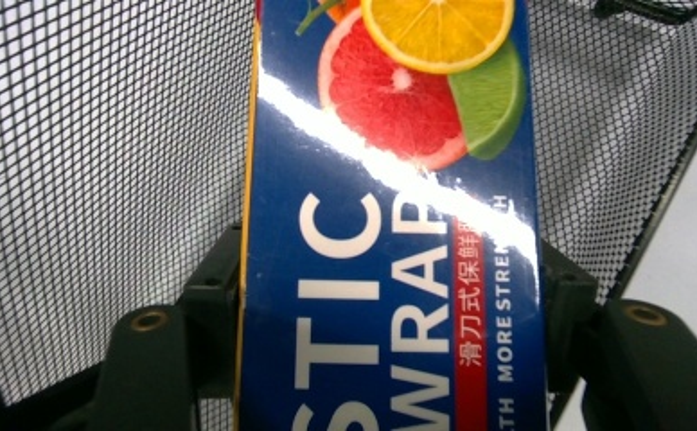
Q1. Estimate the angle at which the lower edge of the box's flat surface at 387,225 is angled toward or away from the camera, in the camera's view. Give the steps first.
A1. Normal (right, down, forward): (-0.01, -0.13, -0.99)
Result: 6° toward

